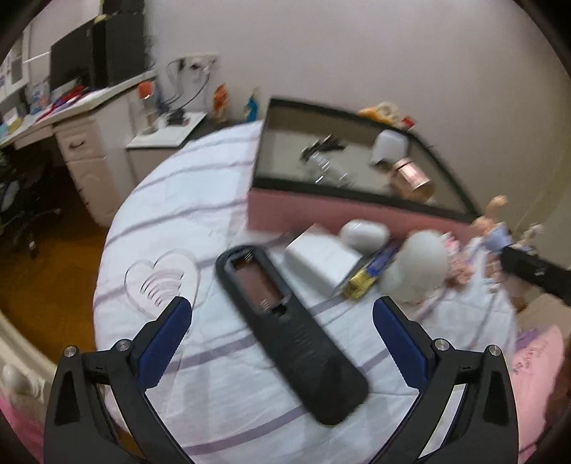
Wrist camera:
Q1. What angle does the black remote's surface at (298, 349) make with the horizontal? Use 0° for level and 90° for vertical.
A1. 3 deg

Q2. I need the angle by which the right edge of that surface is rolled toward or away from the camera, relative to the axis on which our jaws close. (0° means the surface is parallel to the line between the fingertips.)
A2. away from the camera by 5 deg

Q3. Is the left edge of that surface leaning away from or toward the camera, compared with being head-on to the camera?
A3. toward the camera

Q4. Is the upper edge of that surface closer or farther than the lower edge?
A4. farther

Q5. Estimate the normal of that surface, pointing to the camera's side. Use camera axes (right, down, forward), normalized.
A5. x=0.12, y=-0.64, z=-0.76

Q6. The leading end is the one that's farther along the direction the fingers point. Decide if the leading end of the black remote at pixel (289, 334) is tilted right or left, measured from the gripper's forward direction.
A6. left

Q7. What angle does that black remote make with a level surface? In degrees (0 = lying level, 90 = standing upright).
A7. 2 deg

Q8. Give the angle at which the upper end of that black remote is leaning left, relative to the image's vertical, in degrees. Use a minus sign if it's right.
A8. 36

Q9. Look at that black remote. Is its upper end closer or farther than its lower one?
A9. farther

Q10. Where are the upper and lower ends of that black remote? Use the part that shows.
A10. (231, 247) and (352, 414)

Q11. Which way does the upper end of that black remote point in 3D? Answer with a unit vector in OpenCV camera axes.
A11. x=-0.56, y=-0.67, z=0.49

